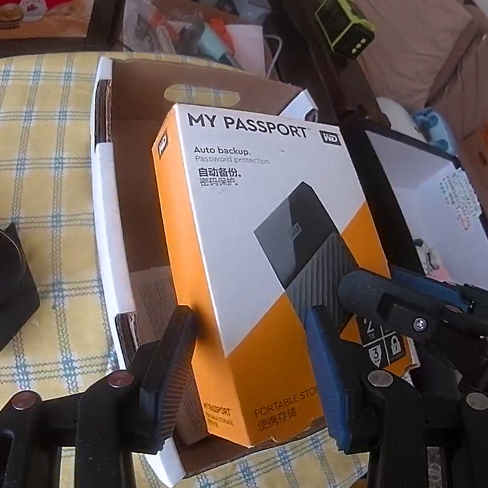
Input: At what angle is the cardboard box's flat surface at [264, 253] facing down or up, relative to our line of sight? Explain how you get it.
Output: Normal (right, down, forward): (0.45, -0.31, -0.84)
Result: 19° up
